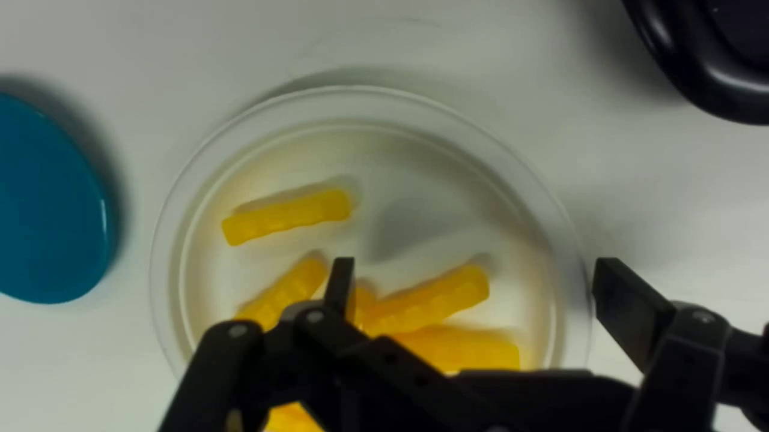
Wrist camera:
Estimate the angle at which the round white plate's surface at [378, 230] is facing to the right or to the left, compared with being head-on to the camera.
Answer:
10° left.
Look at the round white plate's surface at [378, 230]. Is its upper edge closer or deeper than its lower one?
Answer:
Closer.
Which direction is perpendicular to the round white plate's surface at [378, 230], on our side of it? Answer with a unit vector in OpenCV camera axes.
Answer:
(-0.15, 0.29, -0.95)
